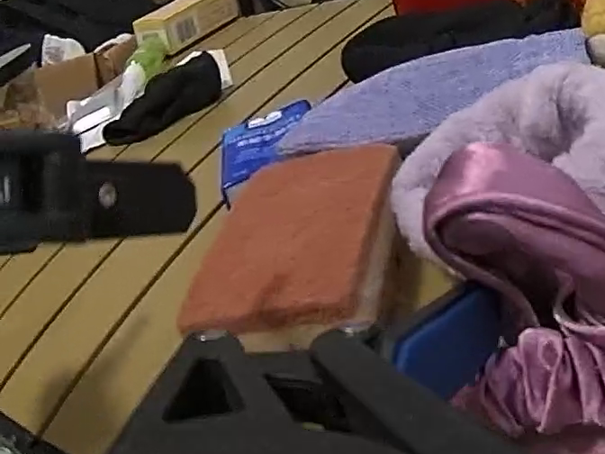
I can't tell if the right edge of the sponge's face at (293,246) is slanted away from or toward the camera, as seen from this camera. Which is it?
Toward the camera.
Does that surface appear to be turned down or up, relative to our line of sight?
Up.
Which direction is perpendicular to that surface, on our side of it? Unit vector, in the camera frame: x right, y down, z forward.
[-0.39, -0.79, -0.47]
